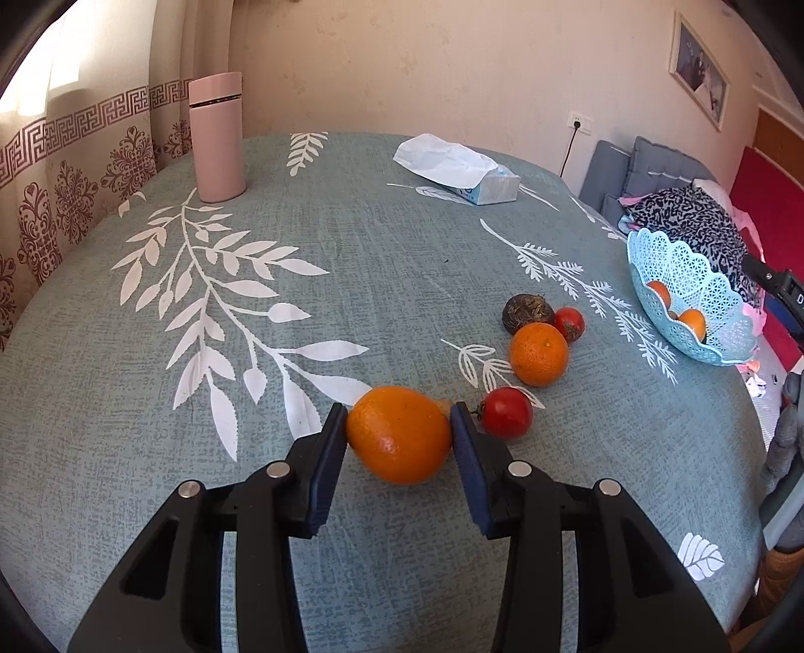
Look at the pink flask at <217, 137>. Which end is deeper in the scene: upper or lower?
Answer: lower
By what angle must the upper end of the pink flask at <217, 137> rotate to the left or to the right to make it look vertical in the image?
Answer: turn it 2 degrees right
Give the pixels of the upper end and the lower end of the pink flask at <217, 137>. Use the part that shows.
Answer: <218, 73> and <223, 201>
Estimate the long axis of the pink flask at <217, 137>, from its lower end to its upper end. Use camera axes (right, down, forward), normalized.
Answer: x=0.18, y=-0.68, z=-0.71
